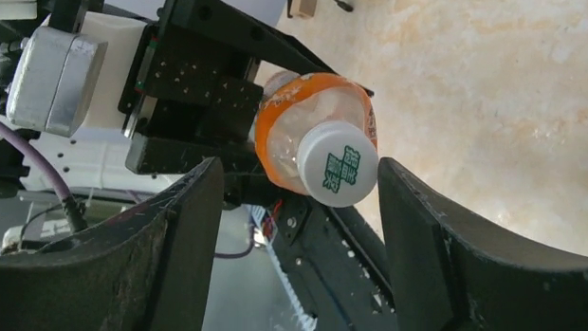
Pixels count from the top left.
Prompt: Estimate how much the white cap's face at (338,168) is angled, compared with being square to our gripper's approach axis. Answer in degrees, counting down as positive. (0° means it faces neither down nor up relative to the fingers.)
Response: -44

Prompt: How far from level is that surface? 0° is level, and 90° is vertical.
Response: 66 deg.

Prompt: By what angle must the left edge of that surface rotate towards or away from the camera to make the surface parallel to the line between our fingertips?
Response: Turn it away from the camera by 6 deg.

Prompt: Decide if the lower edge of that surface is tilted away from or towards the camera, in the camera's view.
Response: Away.

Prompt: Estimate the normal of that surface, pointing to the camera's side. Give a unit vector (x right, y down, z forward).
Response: [0.06, 0.24, -0.97]

